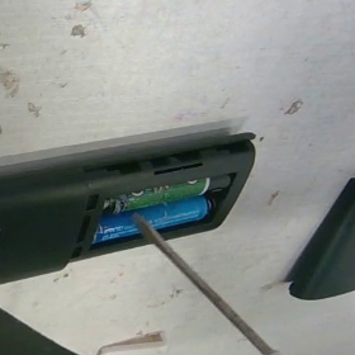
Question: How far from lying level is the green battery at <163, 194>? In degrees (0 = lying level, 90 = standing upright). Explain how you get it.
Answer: Ends: right <231, 180>; left <102, 208>
Axis, left to right (right, down, forward): (0.73, -0.17, 0.66)
Up: (0.60, 0.59, -0.54)
Result: 1 deg

